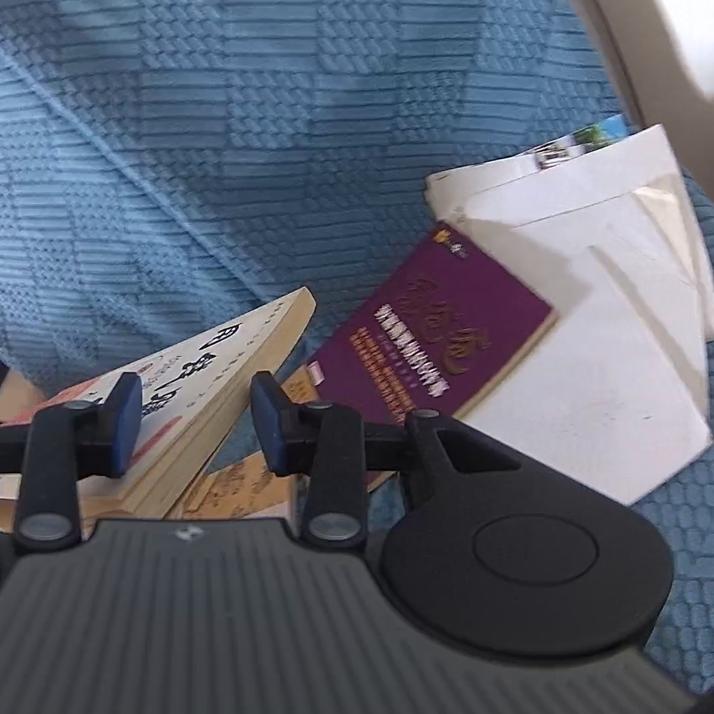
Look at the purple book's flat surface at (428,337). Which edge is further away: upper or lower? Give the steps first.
Normal (right, down, forward): [-0.59, -0.44, -0.68]
Result: upper
